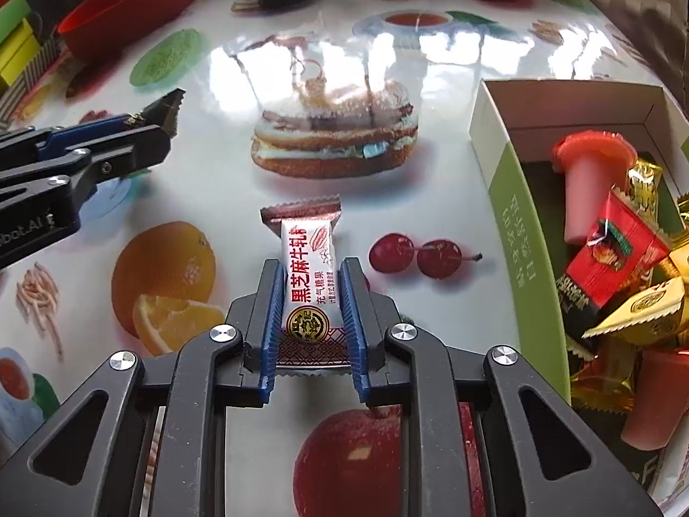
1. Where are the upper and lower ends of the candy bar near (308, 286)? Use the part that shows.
(302, 200) and (315, 372)
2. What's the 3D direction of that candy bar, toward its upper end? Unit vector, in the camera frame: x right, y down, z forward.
(-0.12, -0.90, 0.42)
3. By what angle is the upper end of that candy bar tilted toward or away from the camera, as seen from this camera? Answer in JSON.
{"direction": "away", "degrees": 22}
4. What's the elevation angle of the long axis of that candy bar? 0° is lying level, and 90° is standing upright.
3°.
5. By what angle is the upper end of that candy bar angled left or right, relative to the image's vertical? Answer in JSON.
{"direction": "left", "degrees": 4}
